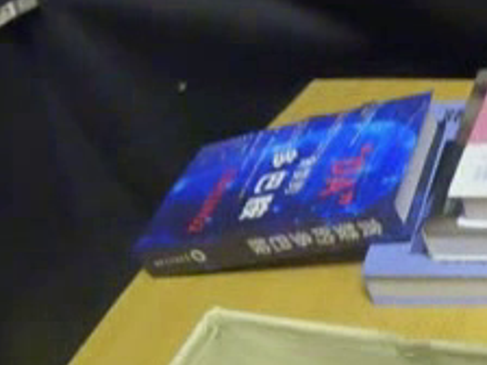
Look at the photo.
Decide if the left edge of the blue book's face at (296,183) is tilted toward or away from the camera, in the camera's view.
Away from the camera.
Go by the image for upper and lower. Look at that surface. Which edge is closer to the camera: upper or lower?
The lower edge.
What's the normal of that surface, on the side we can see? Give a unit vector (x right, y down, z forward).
[-0.51, -0.74, -0.45]
